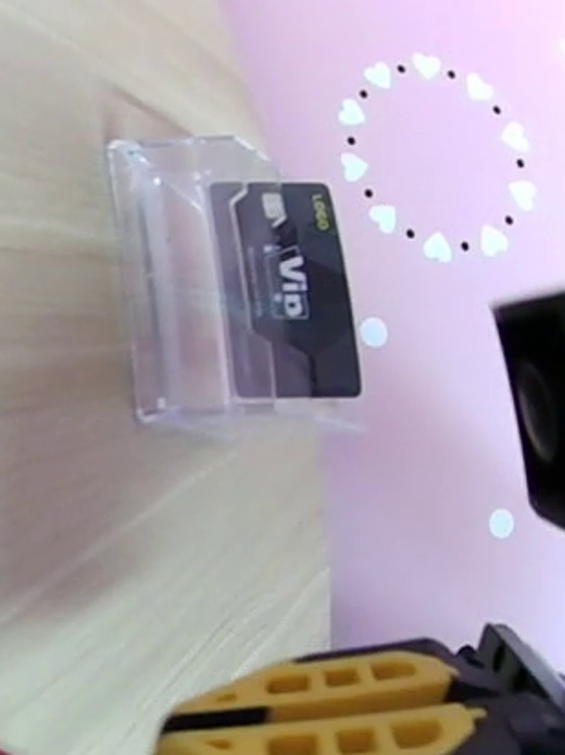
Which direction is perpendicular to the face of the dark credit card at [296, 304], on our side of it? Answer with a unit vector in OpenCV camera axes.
(0.46, -0.14, -0.88)
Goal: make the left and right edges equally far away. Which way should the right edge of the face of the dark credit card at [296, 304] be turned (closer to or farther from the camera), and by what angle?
turn it closer to the camera by 29°
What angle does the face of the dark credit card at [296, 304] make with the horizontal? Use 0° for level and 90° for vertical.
47°
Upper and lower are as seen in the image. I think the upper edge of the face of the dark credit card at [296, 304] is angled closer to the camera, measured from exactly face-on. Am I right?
nope
